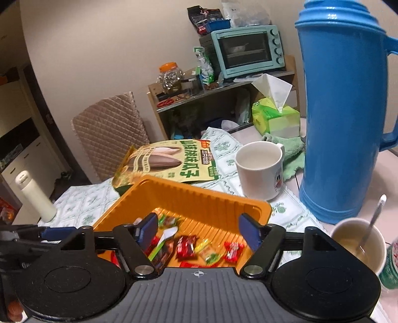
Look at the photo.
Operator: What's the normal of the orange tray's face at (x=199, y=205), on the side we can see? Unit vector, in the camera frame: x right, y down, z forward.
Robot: x=-0.58, y=0.36, z=-0.73
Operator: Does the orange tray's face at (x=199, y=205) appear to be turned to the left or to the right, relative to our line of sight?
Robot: left
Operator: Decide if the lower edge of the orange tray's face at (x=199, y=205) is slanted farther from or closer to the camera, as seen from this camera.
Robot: farther
